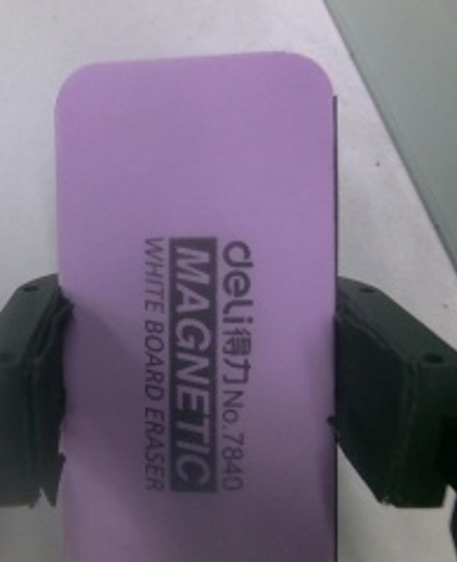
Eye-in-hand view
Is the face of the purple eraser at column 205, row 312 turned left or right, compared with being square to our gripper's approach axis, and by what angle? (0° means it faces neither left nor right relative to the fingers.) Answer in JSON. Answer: {"direction": "left", "degrees": 6}
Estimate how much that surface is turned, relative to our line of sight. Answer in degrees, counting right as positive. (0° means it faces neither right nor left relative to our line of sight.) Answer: 1
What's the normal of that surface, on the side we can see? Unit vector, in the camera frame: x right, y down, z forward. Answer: [0.06, 0.03, -1.00]
